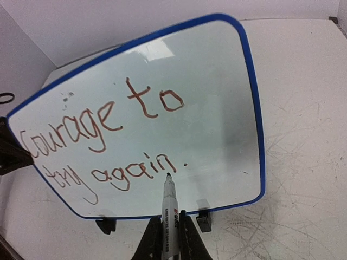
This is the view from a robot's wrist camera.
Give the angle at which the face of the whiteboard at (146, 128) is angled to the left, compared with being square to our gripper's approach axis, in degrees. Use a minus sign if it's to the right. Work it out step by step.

Normal (right, down, forward): (-0.11, 0.50, -0.86)
Fingers: (-0.02, -0.44, 0.90)
Result: 7

